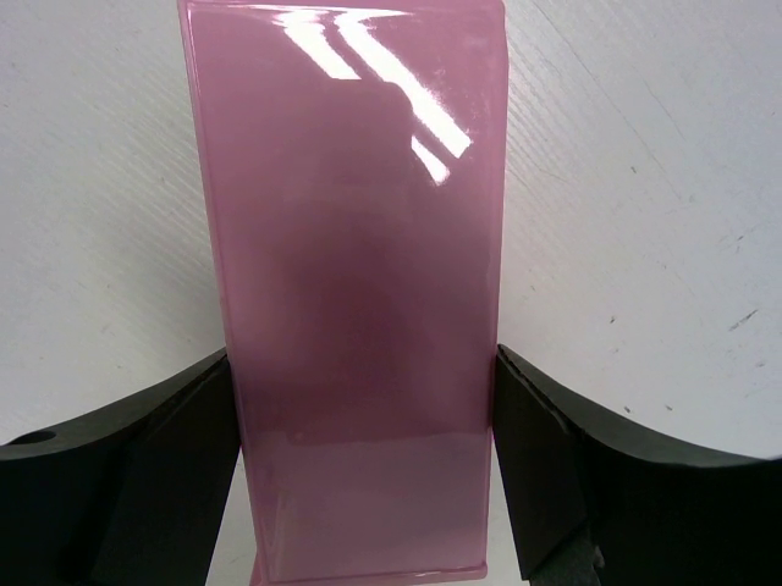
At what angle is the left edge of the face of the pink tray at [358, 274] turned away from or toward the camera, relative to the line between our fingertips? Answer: Toward the camera by 6°
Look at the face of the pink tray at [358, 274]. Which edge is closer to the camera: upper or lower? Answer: The upper edge
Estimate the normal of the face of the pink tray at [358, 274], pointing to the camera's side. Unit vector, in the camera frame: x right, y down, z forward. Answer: [0.09, 0.33, -0.94]
